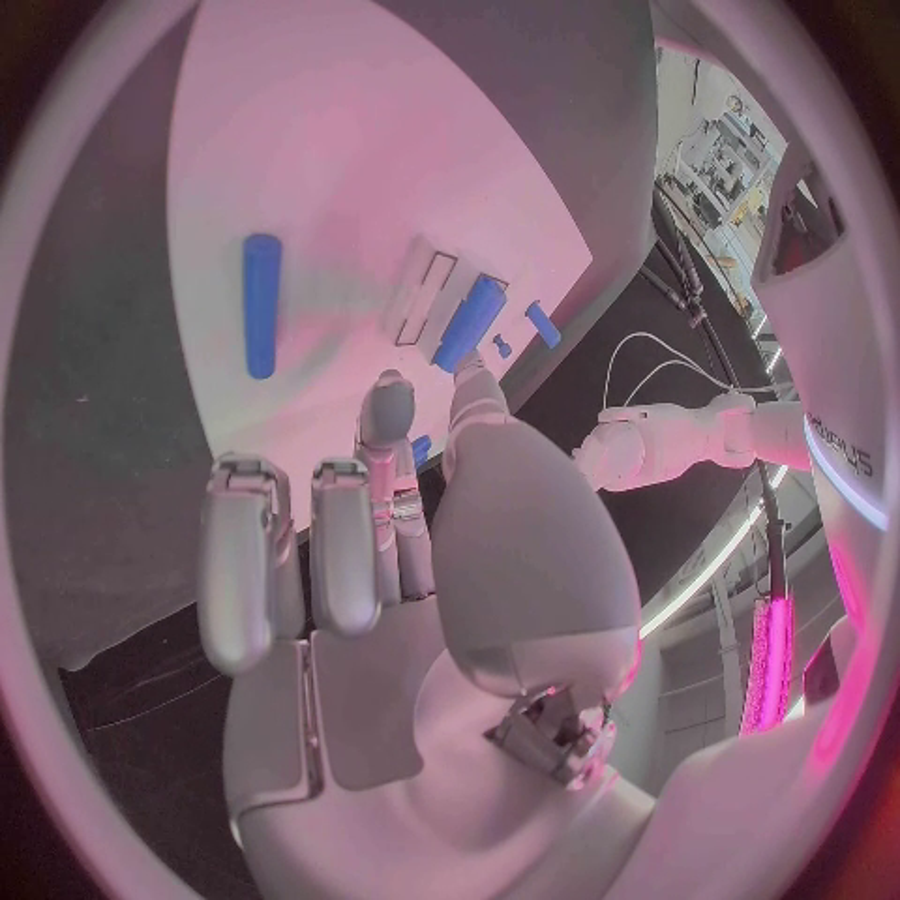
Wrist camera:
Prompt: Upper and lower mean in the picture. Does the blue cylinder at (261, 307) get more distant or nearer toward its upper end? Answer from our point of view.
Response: nearer

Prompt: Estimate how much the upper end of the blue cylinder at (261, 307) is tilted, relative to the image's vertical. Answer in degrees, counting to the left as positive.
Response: 0

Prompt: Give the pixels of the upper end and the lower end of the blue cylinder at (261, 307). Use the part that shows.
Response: (263, 235) and (263, 378)

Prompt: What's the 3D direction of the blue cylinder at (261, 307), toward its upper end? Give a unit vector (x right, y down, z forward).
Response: x=0.47, y=-0.53, z=-0.71

